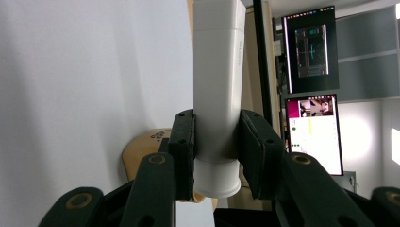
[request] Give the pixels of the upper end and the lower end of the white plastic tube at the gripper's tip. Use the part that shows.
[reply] (217, 0) and (216, 197)
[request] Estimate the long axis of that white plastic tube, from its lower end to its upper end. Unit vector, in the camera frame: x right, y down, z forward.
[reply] (-0.02, -0.97, -0.24)
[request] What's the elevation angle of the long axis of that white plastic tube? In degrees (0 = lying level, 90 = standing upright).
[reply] 9 degrees
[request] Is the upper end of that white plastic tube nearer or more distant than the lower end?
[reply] Nearer
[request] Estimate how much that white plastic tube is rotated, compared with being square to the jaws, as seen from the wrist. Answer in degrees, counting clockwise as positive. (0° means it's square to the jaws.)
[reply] -1
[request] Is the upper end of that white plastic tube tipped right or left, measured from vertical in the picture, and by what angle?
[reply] 0 degrees
